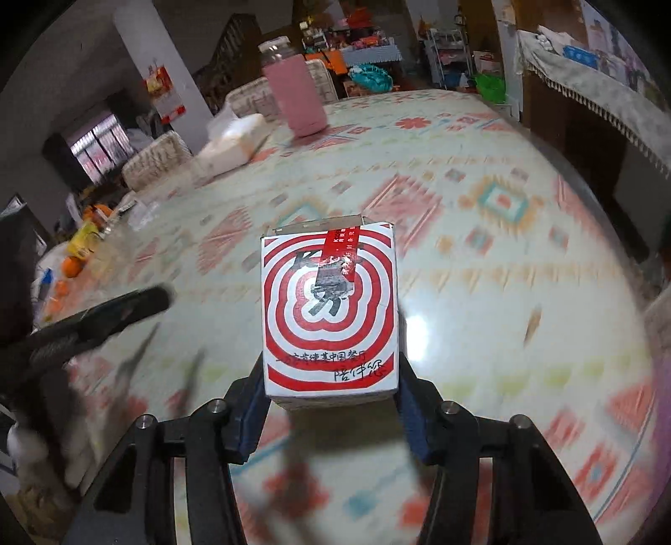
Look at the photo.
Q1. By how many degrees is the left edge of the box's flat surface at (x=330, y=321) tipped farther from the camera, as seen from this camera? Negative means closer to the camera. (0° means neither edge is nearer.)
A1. 4

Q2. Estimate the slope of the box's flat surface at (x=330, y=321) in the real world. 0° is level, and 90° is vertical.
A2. 21°

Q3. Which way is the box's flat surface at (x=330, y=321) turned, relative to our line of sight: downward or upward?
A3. Up

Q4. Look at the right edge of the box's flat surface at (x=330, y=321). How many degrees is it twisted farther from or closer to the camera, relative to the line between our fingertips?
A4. Closer by 4°

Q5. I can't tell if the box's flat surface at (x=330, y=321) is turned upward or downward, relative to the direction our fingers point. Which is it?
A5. Up

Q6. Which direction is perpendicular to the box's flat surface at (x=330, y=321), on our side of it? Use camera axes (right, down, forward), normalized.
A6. x=-0.06, y=-0.38, z=-0.92

